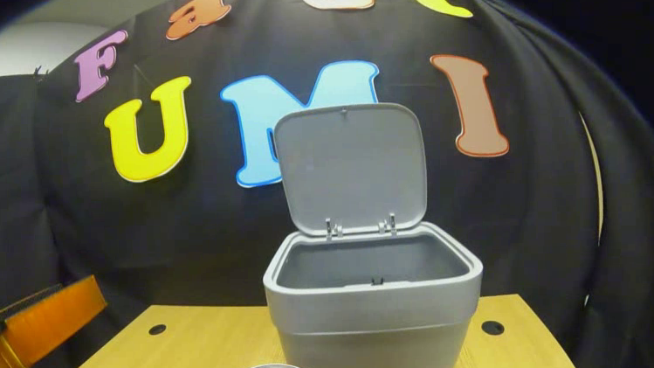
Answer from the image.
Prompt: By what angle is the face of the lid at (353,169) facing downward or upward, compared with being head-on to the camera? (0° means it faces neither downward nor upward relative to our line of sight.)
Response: Down by 7 deg.

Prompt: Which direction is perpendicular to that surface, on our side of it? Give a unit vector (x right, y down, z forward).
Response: x=-0.01, y=0.19, z=-0.98

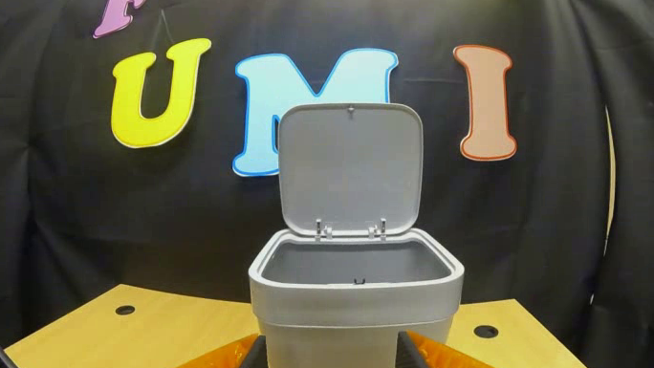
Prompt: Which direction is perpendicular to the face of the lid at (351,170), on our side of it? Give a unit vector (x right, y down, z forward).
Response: x=-0.02, y=0.22, z=-0.98

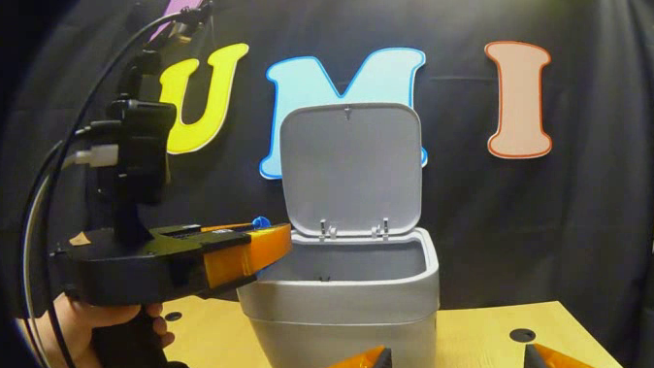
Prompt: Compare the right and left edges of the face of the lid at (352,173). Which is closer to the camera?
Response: Right.

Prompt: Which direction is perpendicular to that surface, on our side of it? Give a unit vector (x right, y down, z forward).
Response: x=-0.22, y=0.20, z=-0.95

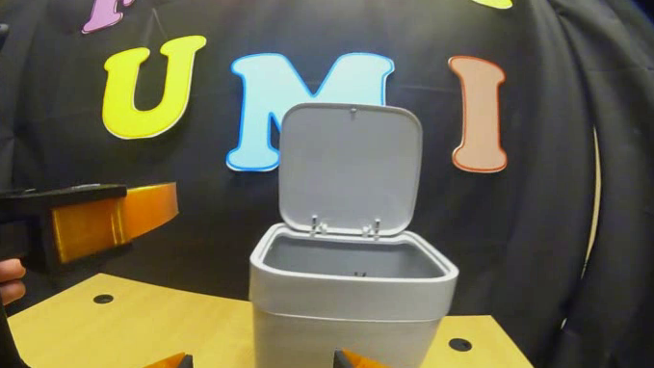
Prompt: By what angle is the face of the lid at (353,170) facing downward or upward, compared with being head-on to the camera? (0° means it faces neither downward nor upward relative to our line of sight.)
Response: Down by 8 deg.

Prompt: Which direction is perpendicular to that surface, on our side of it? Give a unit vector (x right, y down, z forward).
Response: x=0.02, y=0.19, z=-0.98

